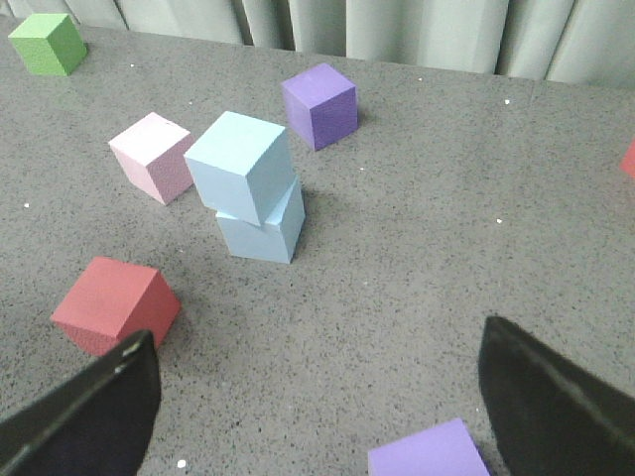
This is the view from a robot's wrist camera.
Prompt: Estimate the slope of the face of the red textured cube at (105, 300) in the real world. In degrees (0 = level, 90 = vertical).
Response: 0 degrees

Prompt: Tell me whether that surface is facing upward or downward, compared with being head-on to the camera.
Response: Upward

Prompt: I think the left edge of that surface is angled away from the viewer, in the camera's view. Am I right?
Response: Yes

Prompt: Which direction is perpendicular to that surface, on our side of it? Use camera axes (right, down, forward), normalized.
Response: x=-0.09, y=-0.61, z=-0.79

